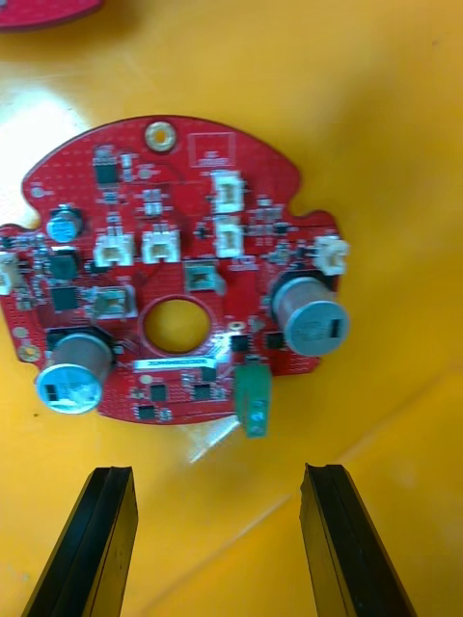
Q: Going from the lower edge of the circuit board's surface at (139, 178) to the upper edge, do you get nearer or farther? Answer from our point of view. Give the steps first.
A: Normal (right, down, forward): [0.12, 0.47, -0.87]
Result: Nearer.
